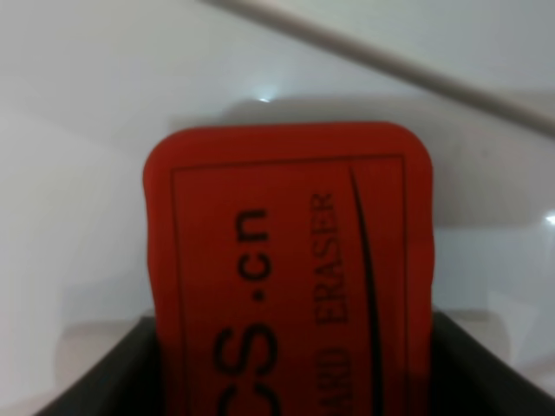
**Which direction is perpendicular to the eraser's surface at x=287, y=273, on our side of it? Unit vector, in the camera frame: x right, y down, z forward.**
[0.02, 0.10, -1.00]

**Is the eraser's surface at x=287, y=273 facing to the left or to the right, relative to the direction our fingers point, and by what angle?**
Right by 1°.

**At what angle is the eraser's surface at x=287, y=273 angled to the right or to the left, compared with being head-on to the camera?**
Right by 2°.

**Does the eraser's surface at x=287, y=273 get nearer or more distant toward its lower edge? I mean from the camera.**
More distant.

